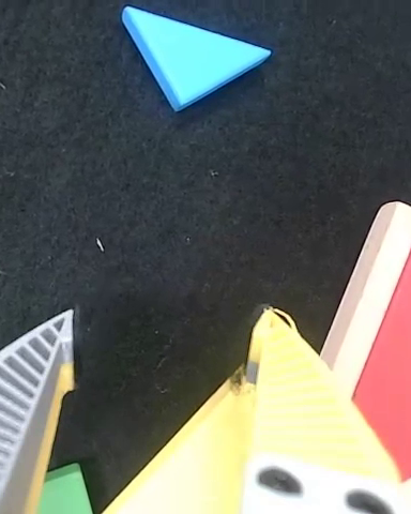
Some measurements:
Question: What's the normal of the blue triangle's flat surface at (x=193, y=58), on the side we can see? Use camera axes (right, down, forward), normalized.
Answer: [0.33, -0.03, -0.94]

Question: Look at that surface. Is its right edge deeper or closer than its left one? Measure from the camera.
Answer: deeper

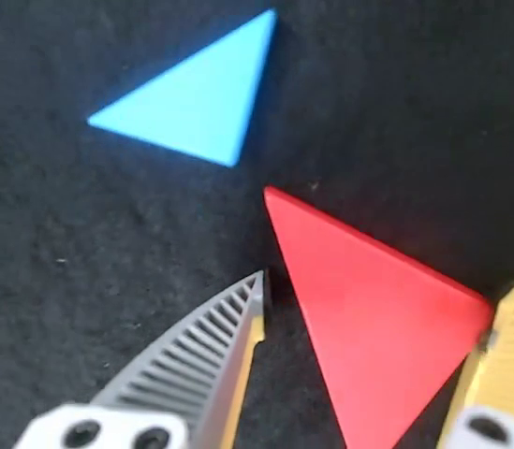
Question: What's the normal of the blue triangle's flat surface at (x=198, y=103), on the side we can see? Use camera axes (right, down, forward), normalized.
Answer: [-0.08, 0.35, -0.93]

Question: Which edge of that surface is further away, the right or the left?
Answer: left

